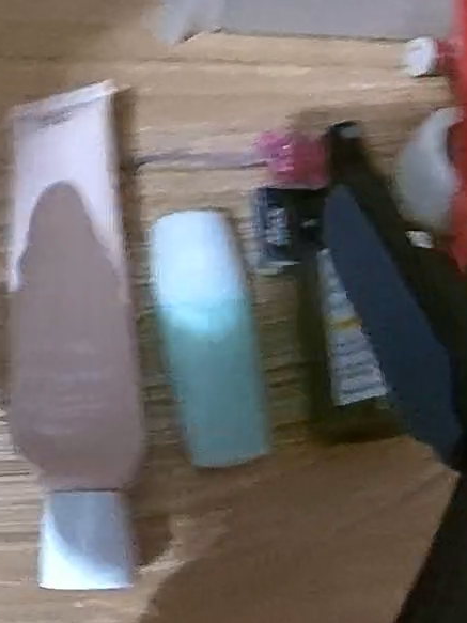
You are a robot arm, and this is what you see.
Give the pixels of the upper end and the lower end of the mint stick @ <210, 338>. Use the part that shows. <186, 209> and <233, 466>
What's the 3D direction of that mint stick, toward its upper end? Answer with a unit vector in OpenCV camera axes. (-0.19, -0.94, 0.28)
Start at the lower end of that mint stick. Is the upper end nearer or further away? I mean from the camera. further away
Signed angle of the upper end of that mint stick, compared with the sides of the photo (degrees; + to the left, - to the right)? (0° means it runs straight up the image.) 10
